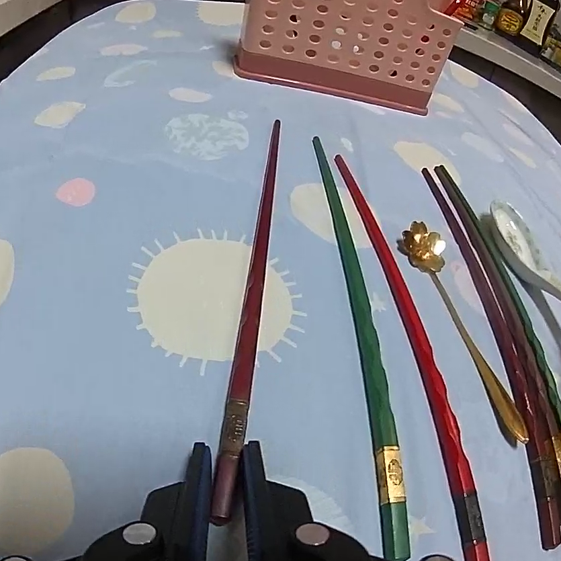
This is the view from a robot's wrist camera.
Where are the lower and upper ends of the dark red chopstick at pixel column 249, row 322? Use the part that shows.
column 218, row 525 and column 277, row 120

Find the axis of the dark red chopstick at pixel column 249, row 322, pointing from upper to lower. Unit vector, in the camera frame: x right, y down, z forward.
[-0.07, 0.73, -0.68]

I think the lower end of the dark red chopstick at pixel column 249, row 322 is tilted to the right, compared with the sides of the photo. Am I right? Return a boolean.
False

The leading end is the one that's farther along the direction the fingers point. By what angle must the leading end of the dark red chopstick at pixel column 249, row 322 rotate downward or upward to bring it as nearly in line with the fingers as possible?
Turn it downward by 42 degrees

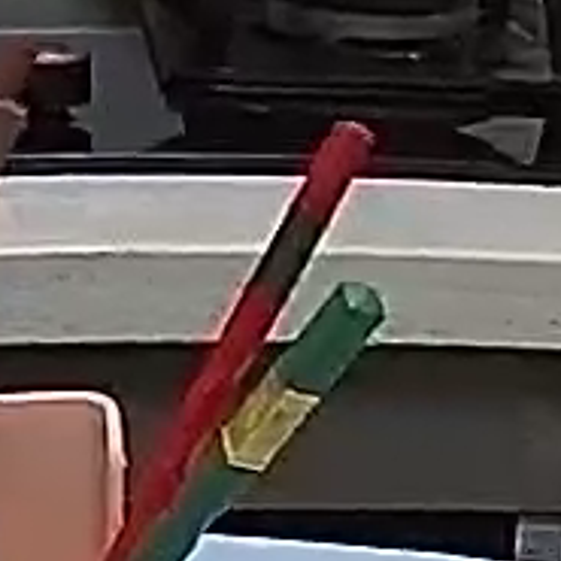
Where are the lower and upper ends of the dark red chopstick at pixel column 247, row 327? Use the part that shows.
column 134, row 532 and column 360, row 123

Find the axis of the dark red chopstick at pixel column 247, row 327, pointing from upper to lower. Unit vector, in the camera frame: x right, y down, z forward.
[-0.48, 0.87, -0.06]

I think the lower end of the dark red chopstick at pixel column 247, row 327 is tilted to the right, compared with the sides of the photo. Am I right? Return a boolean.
False

